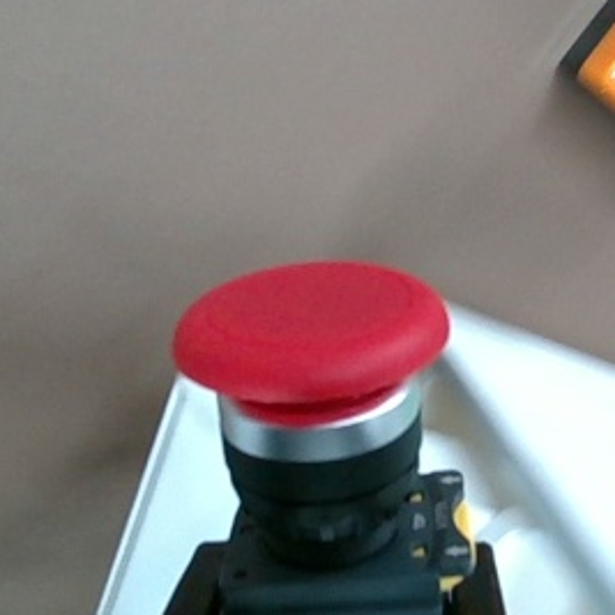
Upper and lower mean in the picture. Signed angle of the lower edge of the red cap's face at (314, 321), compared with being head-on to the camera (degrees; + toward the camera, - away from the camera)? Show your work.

Normal (right, down, forward): [-0.06, -0.89, -0.46]
Result: 62

